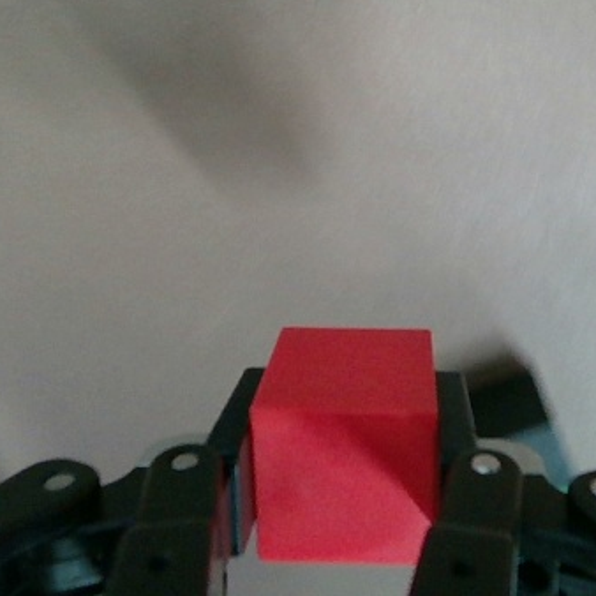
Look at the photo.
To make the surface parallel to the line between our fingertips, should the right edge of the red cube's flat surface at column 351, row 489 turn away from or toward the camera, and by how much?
Turn it 1° away from the camera
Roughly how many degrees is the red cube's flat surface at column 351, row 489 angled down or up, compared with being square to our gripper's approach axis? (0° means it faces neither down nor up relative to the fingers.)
6° down
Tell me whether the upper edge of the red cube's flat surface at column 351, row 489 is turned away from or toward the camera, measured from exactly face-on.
Toward
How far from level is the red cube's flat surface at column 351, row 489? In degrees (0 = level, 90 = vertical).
9°
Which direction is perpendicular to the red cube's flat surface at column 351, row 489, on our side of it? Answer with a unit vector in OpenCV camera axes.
[-0.15, 0.35, -0.92]
